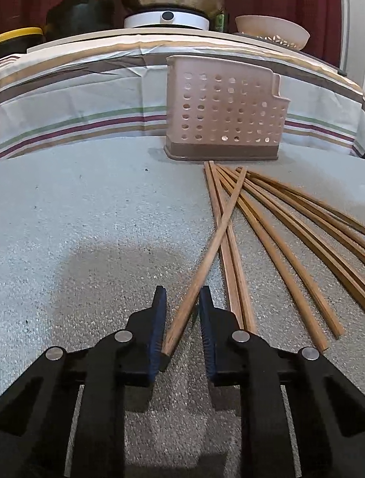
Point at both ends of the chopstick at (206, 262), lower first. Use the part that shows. (163, 355) and (245, 168)
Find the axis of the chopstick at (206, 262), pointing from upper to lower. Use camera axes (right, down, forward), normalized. (-0.37, 0.62, -0.69)
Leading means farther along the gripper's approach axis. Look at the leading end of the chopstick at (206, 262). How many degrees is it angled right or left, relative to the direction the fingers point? right by 24°
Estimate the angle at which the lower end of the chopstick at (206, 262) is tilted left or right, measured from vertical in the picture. left by 24°
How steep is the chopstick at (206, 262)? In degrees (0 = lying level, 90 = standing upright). 0°
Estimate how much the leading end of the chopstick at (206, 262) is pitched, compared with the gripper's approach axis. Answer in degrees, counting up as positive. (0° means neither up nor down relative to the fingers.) 26
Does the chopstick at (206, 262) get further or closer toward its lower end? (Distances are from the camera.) closer
